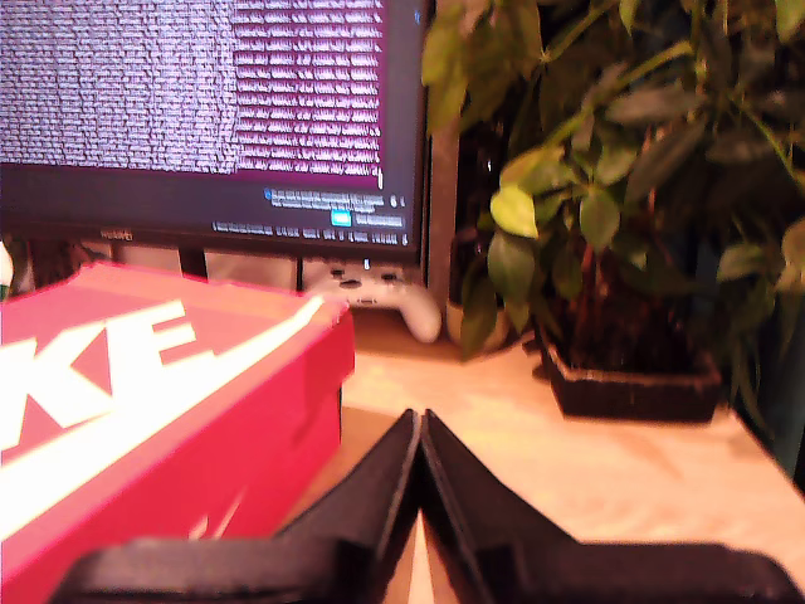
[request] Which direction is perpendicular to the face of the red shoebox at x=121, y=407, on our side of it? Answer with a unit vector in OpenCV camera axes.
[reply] (0.01, -0.94, -0.35)
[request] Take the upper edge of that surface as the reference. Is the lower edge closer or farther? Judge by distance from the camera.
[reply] closer
